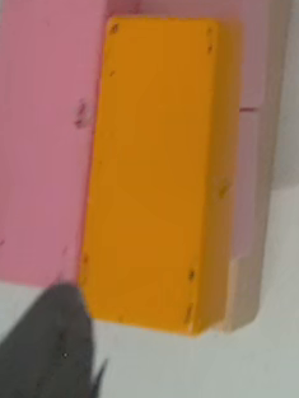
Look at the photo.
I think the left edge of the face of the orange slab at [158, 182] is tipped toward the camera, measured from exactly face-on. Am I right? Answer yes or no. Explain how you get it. Normal (right, down, forward): [-0.43, 0.09, -0.90]
Result: no
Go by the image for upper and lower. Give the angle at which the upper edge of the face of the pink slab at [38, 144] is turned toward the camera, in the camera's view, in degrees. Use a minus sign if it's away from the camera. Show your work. Normal (right, down, forward): [-0.49, 0.07, -0.87]
Result: 1
